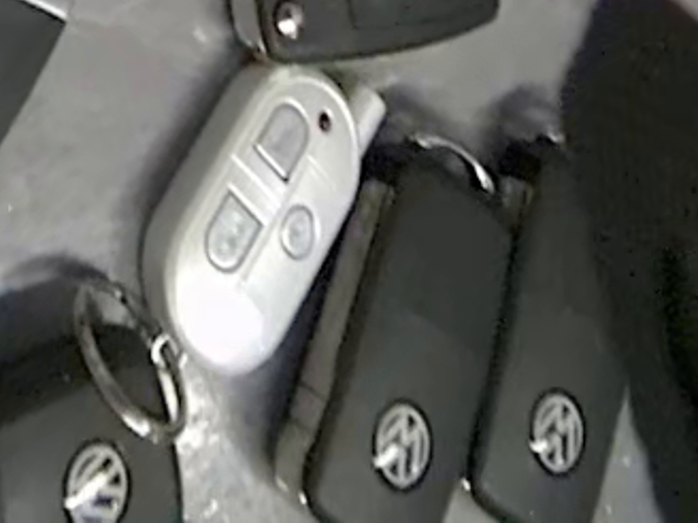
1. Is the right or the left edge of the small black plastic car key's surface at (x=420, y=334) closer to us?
left
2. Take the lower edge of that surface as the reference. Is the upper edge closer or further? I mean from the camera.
closer
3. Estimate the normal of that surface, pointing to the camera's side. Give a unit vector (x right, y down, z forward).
[0.59, 0.18, -0.79]
